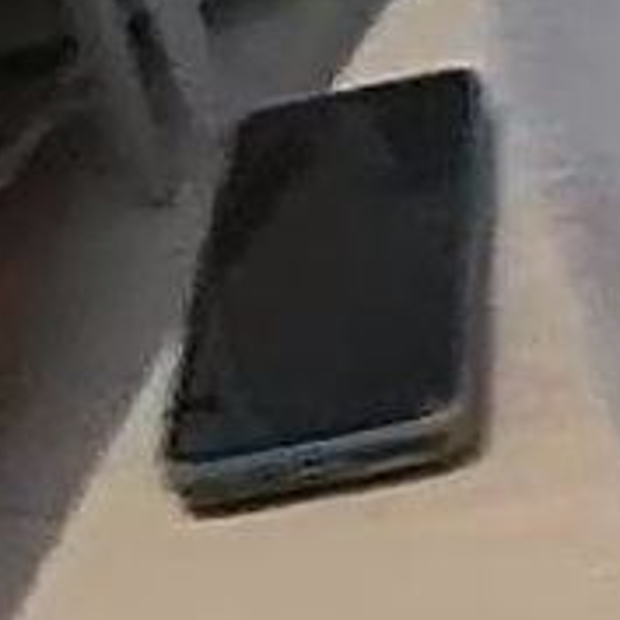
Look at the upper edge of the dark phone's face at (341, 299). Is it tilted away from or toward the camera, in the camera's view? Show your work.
Normal (right, down, forward): [-0.30, -0.81, -0.50]
Result: Away from the camera
